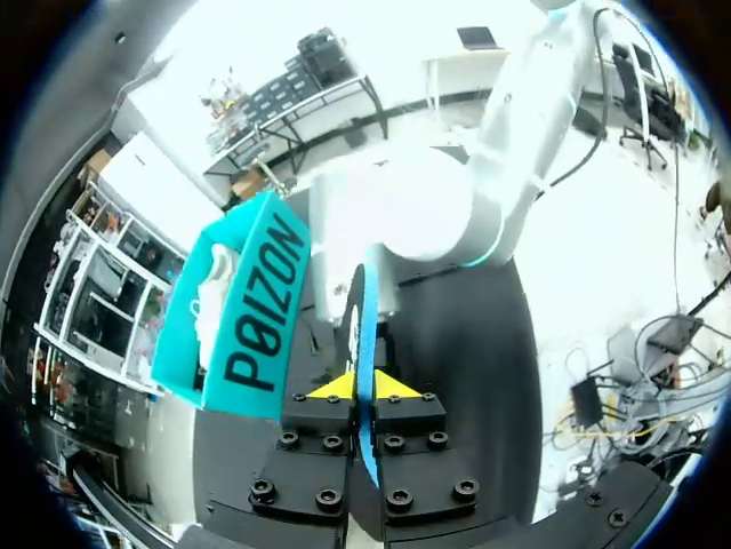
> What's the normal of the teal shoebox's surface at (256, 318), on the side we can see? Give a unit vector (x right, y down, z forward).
(0.91, -0.15, -0.39)
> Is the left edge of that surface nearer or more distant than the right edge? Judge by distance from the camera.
Nearer
